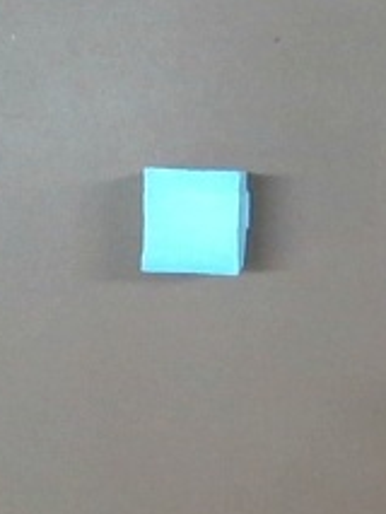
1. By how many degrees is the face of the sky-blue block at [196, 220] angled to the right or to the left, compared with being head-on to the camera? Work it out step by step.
Normal (right, down, forward): [-0.11, 0.08, -0.99]
Result: To the left by 6°
